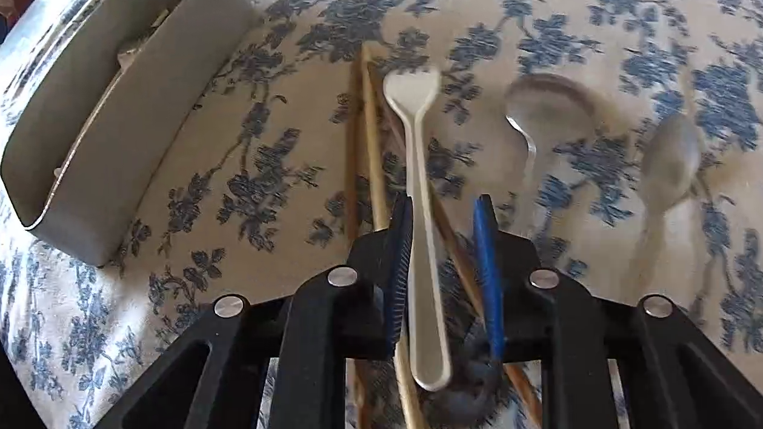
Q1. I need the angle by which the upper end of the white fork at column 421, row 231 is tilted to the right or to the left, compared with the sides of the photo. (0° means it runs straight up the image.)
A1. 4° left

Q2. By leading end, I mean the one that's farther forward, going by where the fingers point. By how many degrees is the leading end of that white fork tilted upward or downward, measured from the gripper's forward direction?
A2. 42° up

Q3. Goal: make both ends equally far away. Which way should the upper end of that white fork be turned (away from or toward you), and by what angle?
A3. turn it 19° toward me

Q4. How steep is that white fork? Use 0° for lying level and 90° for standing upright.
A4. 2°

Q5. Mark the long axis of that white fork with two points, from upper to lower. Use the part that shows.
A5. column 411, row 69 and column 435, row 390

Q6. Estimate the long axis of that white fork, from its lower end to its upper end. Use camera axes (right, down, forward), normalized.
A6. [-0.02, -0.95, 0.31]

